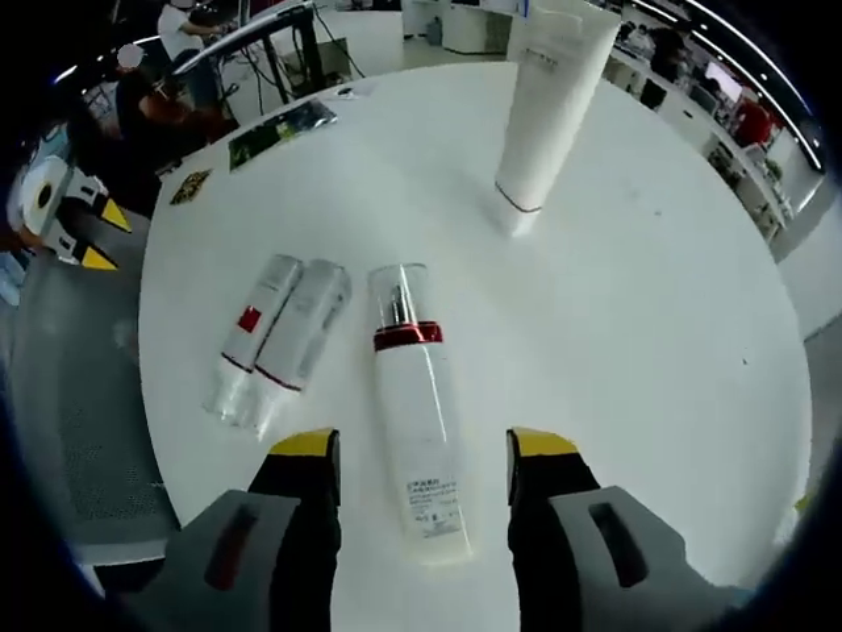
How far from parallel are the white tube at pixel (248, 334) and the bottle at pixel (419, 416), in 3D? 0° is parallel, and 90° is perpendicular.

27 degrees

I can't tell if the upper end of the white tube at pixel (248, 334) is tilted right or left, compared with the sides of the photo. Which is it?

right

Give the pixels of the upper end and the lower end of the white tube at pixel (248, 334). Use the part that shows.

(290, 254) and (217, 418)

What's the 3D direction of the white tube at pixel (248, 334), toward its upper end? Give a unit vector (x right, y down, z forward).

(0.34, -0.89, 0.30)

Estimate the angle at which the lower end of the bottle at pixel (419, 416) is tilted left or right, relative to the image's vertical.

7 degrees right

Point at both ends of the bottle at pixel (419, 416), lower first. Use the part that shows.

(438, 564) and (402, 265)

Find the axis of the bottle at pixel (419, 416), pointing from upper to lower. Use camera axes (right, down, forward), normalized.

(0.11, 0.93, -0.36)

